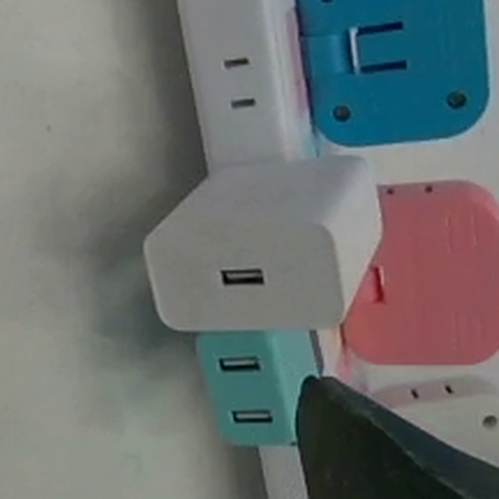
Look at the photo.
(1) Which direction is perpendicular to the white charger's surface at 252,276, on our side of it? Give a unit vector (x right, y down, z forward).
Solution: x=-0.24, y=0.42, z=-0.88
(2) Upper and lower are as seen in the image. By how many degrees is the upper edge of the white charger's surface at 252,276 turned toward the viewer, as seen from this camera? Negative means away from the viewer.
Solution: 27
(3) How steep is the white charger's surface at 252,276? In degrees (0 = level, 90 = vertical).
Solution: 73°
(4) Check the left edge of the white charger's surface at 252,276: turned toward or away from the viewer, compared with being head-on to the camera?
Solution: away from the viewer
